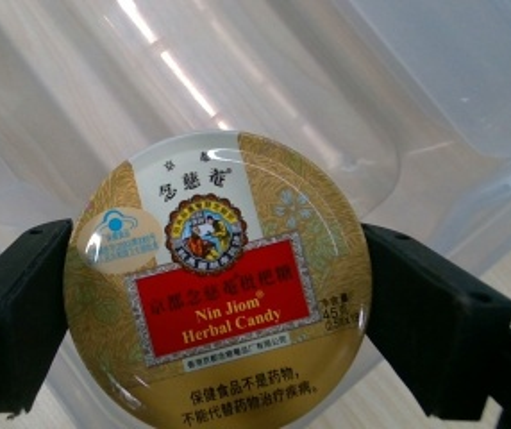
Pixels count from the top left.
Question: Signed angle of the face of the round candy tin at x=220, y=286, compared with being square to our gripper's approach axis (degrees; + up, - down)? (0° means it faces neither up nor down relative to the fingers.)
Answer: 20

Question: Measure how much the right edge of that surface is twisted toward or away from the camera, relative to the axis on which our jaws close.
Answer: 0°

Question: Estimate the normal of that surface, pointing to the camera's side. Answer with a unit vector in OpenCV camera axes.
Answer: [0.22, -0.04, -0.97]

